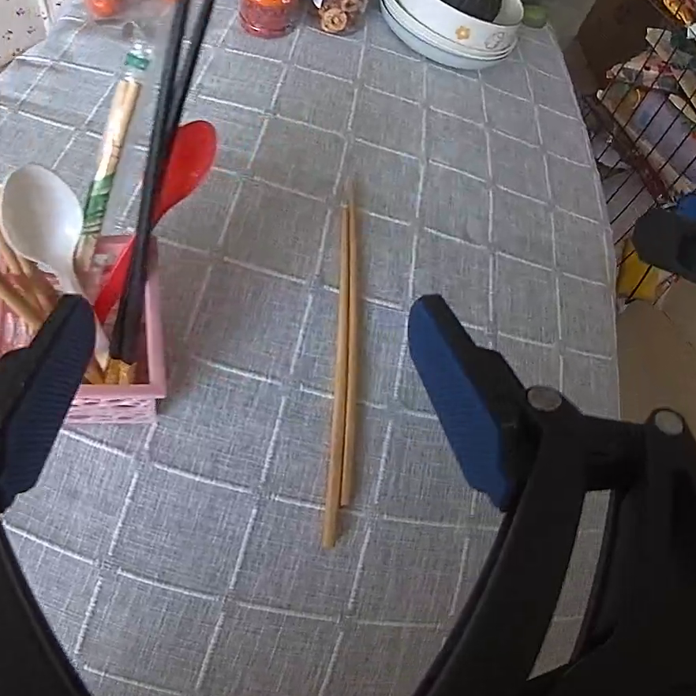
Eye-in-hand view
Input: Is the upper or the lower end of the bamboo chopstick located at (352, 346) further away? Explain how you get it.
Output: Ends: upper (351, 185); lower (346, 506)
Axis, lower to upper (right, down, forward): x=0.00, y=-0.95, z=0.32
Result: The upper end
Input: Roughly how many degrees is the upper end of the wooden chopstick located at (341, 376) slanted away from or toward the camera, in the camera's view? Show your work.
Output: Ends: upper (344, 202); lower (327, 548)
Axis, lower to upper (right, down, forward): x=0.02, y=-0.94, z=0.33
Result: 18 degrees away from the camera
